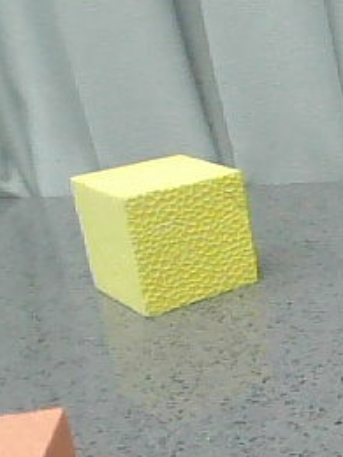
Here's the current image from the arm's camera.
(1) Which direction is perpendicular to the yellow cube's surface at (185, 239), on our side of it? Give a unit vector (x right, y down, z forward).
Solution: [0.43, 0.20, -0.88]
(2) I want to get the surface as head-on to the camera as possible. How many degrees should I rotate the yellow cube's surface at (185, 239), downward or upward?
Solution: Turn it 13° up.
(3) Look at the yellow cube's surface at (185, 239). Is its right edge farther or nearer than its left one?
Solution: Farther.
